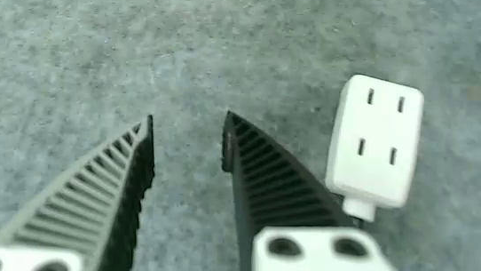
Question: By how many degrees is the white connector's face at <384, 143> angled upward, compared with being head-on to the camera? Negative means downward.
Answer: 11

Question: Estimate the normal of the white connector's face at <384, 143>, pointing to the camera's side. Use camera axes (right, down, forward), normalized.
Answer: (0.04, -0.18, -0.98)

